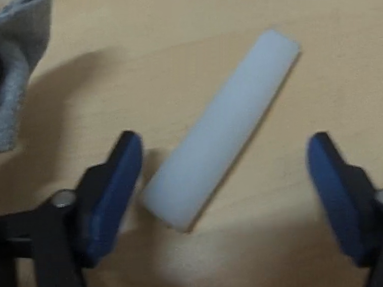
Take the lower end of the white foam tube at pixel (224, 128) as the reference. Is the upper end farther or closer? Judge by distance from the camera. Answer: farther
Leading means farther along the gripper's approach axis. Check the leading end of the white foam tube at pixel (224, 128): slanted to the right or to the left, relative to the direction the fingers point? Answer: right
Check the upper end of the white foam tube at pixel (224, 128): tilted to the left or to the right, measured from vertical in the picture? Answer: right
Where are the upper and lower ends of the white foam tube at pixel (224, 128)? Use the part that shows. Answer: (284, 35) and (160, 219)
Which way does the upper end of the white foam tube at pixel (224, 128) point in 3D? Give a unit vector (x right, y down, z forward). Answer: [0.55, -0.77, 0.31]
